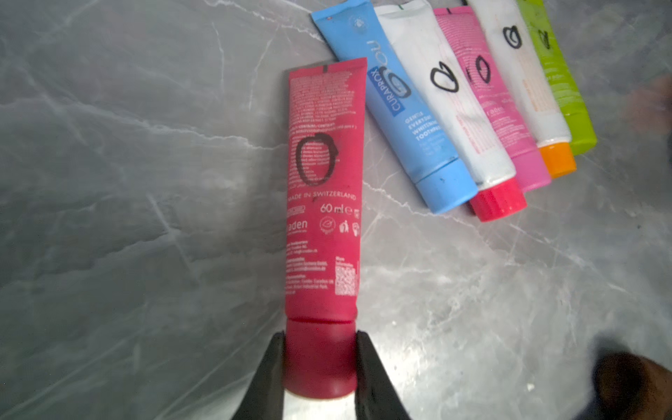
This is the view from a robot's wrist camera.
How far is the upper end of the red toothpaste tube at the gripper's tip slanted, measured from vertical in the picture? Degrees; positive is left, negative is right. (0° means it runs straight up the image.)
-1

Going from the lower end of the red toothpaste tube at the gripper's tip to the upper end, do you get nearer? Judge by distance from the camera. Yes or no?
no

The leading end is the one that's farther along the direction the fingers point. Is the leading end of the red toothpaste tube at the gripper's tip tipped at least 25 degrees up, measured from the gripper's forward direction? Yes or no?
yes

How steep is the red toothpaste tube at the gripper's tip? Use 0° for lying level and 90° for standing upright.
3 degrees

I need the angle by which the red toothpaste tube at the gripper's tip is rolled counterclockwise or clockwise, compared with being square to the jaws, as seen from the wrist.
2 degrees clockwise

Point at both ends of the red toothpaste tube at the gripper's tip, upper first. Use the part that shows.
(x=327, y=56) and (x=319, y=398)

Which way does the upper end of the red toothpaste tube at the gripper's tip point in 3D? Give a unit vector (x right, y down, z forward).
(0.01, -0.97, 0.24)

